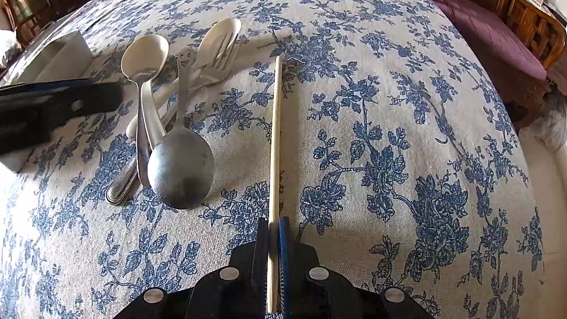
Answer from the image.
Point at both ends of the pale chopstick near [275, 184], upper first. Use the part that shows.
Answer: [277, 55] and [272, 312]
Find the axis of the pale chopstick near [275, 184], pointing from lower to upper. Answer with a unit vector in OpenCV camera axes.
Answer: x=0.00, y=-0.85, z=0.53
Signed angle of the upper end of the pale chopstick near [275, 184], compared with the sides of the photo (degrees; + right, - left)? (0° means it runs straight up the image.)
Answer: 1
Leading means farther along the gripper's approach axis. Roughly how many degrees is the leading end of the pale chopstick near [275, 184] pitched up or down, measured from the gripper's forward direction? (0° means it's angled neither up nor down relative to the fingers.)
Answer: Up by 45°
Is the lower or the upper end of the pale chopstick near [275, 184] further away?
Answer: Upper
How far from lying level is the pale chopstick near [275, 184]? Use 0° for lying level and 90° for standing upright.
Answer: 0°
